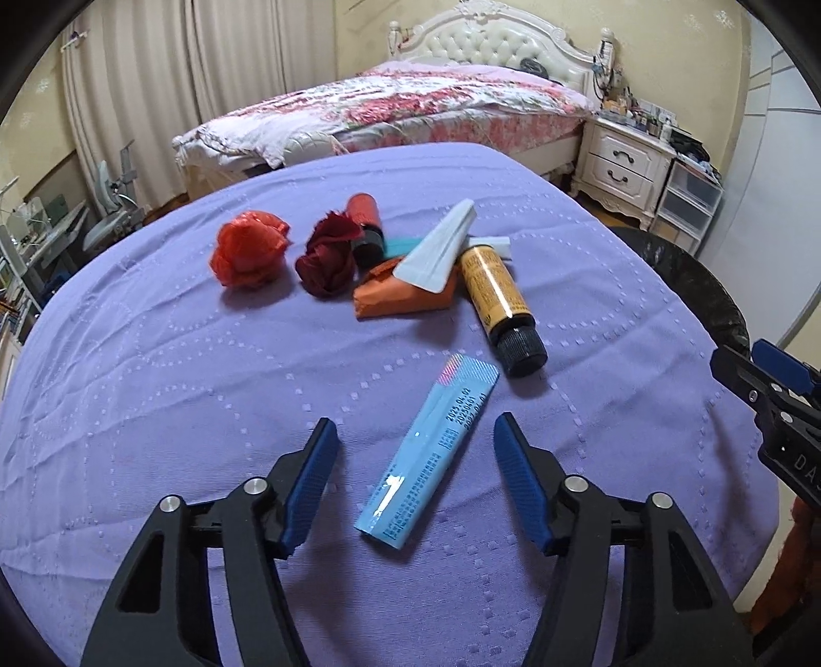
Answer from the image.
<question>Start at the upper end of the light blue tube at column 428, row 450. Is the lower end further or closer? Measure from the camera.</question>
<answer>closer</answer>
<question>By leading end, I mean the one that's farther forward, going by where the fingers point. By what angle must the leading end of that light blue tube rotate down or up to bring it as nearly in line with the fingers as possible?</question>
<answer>turn it down by 30°</answer>
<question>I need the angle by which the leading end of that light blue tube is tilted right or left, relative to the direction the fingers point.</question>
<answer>right by 32°</answer>
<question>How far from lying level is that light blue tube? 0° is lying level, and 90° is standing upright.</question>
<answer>7°</answer>
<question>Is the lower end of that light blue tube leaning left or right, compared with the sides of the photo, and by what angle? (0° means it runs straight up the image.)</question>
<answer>left by 30°</answer>
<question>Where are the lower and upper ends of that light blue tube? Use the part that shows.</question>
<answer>column 374, row 539 and column 478, row 358</answer>
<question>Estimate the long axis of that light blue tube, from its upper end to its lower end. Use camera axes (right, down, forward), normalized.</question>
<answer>x=-0.48, y=0.60, z=-0.64</answer>
